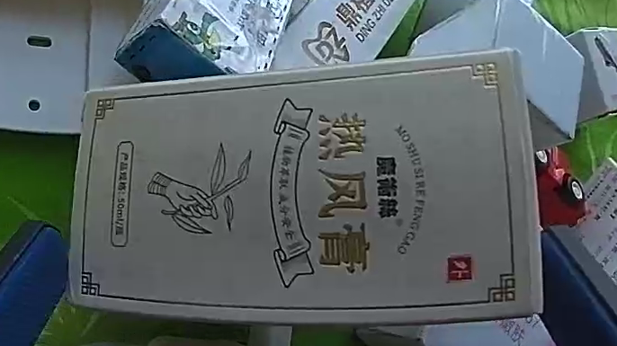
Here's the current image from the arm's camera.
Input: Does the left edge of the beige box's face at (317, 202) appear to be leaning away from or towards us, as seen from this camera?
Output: Away
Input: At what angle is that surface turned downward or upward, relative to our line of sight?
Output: Up by 7 degrees
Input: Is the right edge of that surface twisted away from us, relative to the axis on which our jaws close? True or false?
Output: False
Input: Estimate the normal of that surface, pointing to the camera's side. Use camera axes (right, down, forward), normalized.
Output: x=-0.25, y=-0.17, z=-0.95
